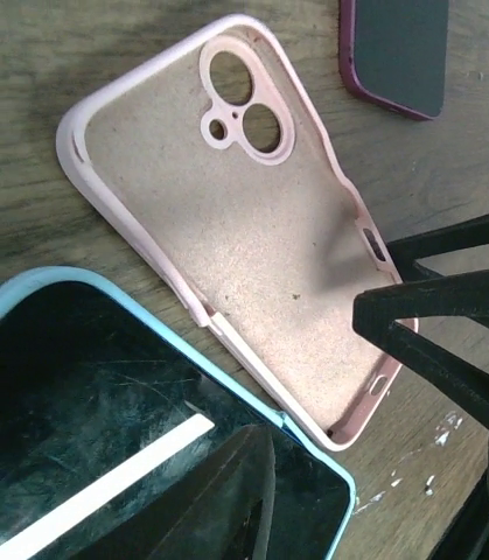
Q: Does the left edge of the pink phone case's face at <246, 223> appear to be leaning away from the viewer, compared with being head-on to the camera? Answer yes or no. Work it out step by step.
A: Normal (right, down, forward): x=0.58, y=0.06, z=-0.81
Result: No
